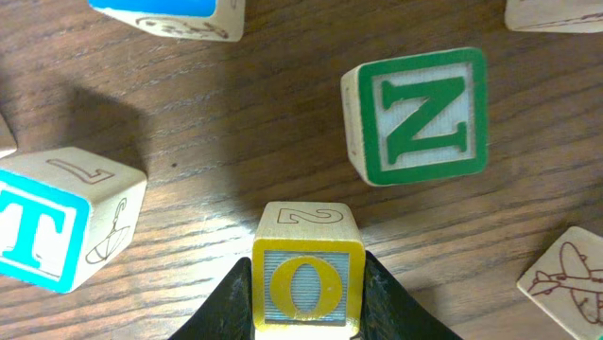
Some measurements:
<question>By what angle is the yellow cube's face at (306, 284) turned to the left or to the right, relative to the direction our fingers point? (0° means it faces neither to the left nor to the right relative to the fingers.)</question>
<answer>1° left.</answer>
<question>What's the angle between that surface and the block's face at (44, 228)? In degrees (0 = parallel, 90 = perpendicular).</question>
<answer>6°.</answer>
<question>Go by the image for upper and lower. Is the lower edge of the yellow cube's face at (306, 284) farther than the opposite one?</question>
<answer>Yep.</answer>
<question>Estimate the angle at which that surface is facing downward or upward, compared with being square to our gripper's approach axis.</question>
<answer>19° up.</answer>
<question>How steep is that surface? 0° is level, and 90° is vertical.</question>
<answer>7°.</answer>
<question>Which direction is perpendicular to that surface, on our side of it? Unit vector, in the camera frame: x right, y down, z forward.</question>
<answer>[-0.01, 0.10, -1.00]</answer>
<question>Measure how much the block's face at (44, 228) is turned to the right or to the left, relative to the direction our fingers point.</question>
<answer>0°.</answer>
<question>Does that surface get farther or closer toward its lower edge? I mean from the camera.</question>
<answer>Farther.</answer>
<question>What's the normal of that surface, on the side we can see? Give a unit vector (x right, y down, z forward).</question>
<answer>[0.00, 0.20, -0.98]</answer>
